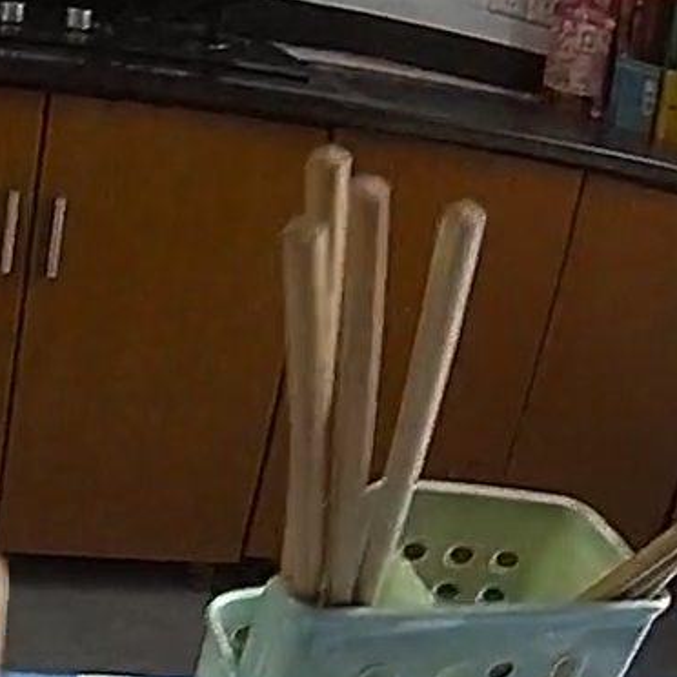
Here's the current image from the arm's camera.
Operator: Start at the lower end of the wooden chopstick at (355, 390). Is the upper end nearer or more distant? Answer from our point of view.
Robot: nearer
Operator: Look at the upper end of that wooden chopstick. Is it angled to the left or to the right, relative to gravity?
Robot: left
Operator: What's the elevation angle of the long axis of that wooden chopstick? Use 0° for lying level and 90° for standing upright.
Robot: 61°
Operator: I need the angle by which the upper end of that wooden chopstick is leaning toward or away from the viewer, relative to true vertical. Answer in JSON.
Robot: {"direction": "toward", "degrees": 28}
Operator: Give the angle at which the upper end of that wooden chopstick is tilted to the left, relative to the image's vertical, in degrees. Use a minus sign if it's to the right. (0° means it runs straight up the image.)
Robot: -4
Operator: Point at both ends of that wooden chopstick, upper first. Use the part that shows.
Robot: (364, 176) and (336, 603)
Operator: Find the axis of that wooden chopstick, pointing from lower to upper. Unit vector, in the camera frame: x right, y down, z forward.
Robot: (0.03, -0.71, -0.70)
